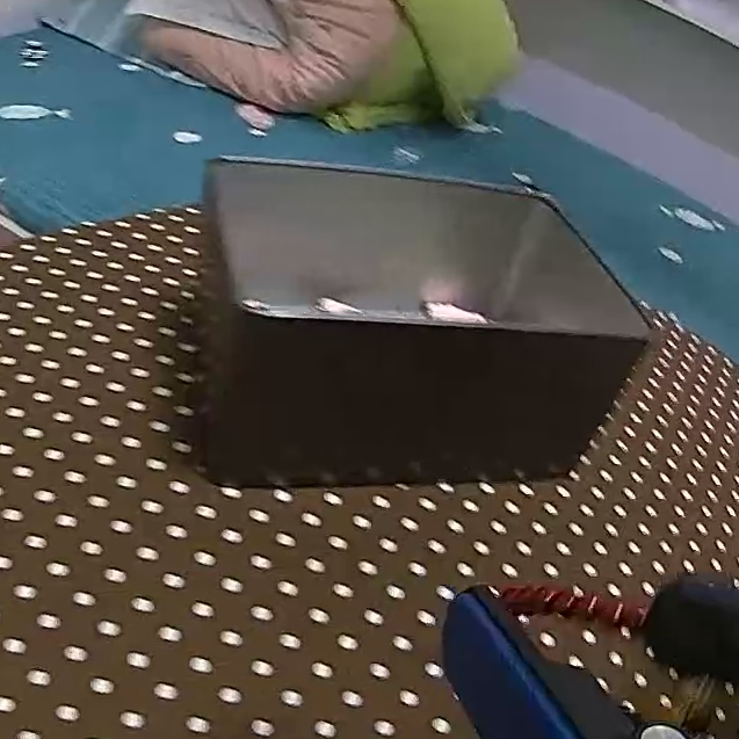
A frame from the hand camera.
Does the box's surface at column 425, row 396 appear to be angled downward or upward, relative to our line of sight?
downward

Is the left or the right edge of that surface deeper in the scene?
the right edge

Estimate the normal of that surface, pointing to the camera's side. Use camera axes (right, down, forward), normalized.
[0.25, 0.66, -0.70]

